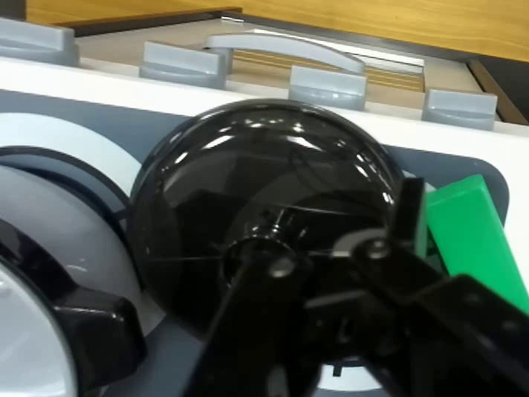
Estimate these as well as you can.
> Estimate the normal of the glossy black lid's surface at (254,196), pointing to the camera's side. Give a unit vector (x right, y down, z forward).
(-0.27, 0.31, -0.91)
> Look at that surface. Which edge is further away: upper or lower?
lower
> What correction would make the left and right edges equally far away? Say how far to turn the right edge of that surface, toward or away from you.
turn it away from me by 17 deg
